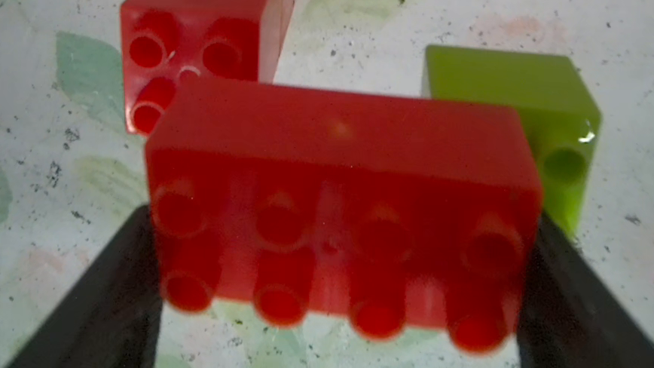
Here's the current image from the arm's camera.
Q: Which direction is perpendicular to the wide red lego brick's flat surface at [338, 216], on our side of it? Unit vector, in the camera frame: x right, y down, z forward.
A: (-0.10, 0.56, -0.82)
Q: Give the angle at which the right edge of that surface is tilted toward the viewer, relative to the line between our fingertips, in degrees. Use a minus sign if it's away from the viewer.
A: 4
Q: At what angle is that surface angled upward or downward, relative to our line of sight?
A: downward by 37°
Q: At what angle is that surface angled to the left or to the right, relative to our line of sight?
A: to the left by 6°
